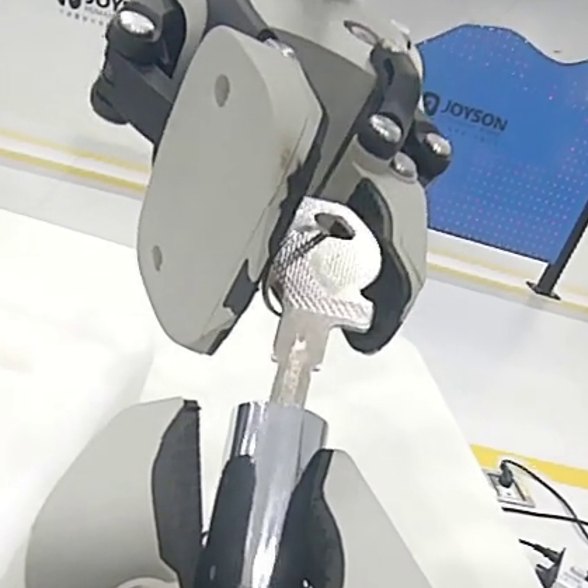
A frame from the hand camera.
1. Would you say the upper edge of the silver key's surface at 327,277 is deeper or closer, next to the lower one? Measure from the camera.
deeper
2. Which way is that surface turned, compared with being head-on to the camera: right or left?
right
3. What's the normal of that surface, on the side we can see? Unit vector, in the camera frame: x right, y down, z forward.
(0.36, -0.47, -0.81)
